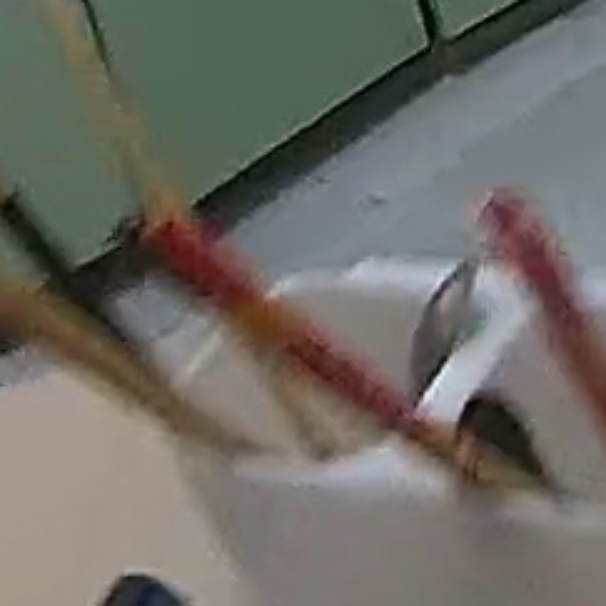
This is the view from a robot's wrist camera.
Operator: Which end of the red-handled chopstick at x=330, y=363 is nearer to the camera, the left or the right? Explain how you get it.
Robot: Ends: right x=519, y=500; left x=145, y=222
Axis, left to right (right, down, forward): [0.67, 0.51, 0.54]
Result: The left end
